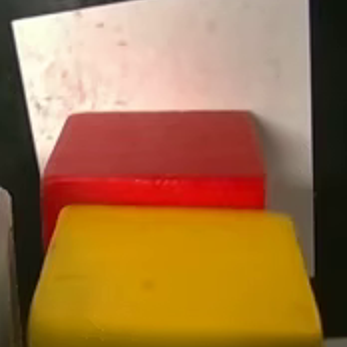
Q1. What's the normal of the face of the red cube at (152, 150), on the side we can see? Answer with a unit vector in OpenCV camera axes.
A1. x=0.01, y=-0.92, z=-0.40

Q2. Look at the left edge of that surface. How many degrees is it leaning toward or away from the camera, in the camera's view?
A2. 1 degree away

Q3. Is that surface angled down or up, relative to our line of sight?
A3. up

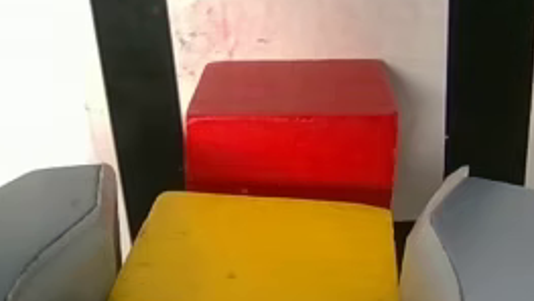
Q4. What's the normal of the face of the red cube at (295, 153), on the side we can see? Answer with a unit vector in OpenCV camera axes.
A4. x=-0.04, y=0.27, z=-0.96

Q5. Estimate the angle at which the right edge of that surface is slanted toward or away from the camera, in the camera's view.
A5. 0 degrees

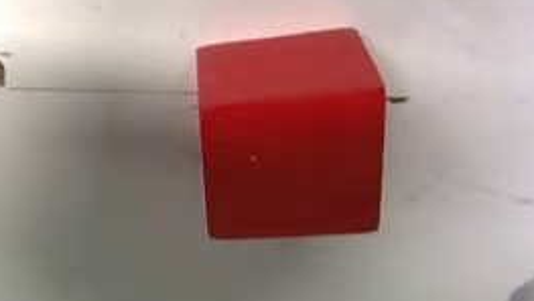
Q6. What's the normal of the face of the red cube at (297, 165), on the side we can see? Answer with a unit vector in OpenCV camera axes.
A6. x=0.10, y=0.46, z=-0.88

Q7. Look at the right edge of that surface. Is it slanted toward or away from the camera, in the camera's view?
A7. away

